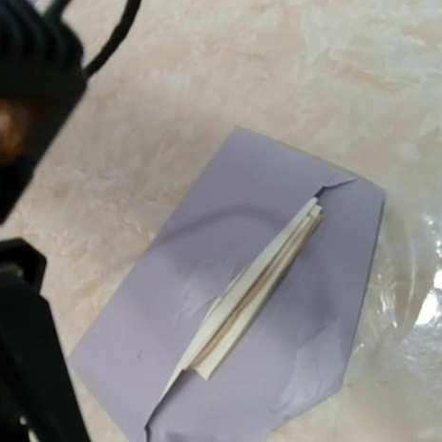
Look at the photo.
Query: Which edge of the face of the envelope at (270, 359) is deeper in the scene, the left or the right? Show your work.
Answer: Normal (right, down, forward): (-0.40, -0.38, -0.83)
Result: left
